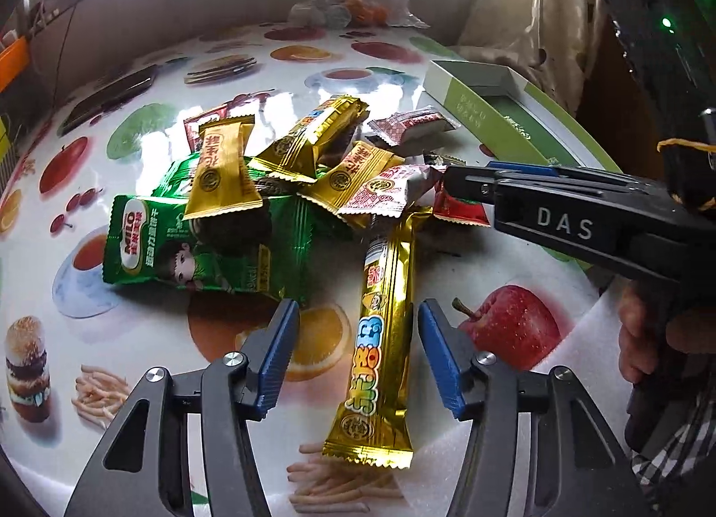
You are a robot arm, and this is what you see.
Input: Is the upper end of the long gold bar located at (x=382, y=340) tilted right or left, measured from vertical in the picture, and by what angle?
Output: 7° right
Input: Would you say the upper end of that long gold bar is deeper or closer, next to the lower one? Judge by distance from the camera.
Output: deeper
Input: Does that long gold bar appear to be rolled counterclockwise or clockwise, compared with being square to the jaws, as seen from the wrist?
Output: clockwise
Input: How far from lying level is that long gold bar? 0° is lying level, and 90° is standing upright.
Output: 4°
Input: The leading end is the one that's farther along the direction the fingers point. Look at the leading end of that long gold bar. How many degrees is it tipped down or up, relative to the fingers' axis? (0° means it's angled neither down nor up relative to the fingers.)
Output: 45° up
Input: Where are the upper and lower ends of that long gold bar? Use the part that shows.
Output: (x=395, y=211) and (x=363, y=465)
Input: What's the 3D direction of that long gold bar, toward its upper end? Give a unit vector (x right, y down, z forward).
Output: (0.14, -0.90, 0.42)
